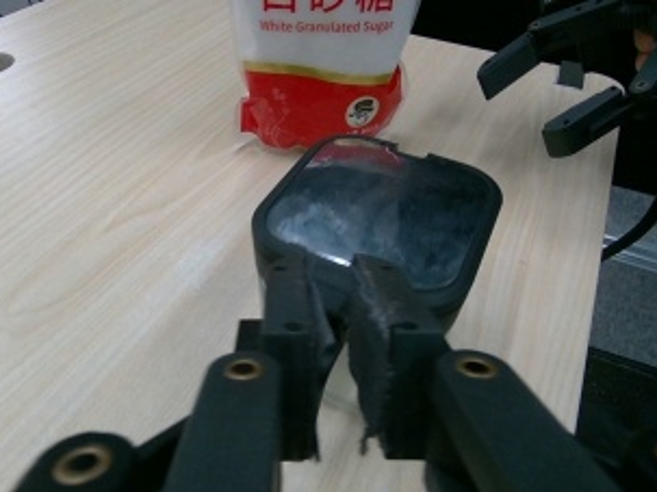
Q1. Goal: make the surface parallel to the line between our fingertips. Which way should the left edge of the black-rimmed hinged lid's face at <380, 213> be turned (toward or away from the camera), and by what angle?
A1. Turn it 2 degrees toward the camera.

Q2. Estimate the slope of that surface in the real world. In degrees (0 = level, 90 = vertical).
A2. 3 degrees.

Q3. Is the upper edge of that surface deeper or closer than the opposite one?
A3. Deeper.

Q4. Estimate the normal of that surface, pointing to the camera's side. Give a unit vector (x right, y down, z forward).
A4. [0.03, -0.67, -0.74]

